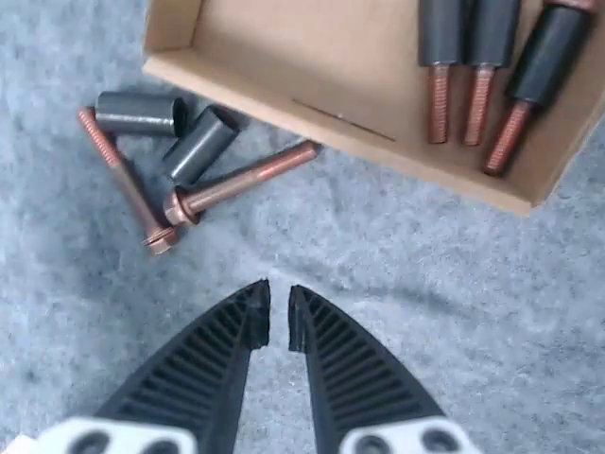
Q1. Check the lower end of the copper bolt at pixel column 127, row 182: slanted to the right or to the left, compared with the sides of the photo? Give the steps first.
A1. Ends: lower column 167, row 250; upper column 82, row 107
Result: Right.

